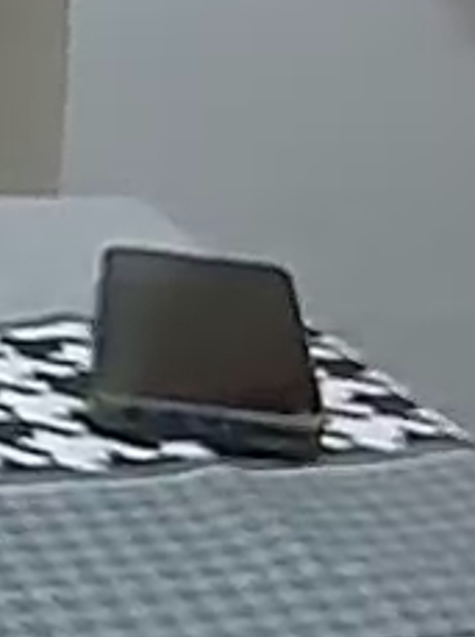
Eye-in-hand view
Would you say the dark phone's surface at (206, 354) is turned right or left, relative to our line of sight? Right.
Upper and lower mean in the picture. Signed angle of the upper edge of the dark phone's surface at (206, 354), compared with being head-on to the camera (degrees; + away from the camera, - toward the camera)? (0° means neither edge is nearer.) 70
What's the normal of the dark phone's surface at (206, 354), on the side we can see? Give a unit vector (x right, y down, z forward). (0.13, -0.94, -0.33)
